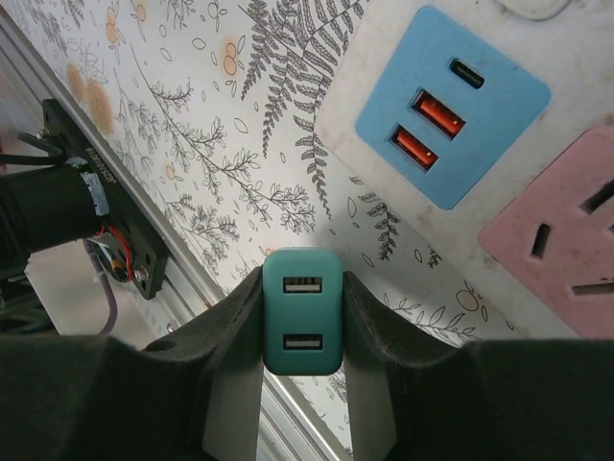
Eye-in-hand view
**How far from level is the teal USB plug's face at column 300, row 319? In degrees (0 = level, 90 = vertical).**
47 degrees

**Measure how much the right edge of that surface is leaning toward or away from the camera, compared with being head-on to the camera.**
1 degree toward

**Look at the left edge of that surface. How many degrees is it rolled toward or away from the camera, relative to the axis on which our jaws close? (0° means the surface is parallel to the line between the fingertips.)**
0 degrees

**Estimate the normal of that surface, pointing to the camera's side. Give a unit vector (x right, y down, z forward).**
(0.00, 0.03, -1.00)

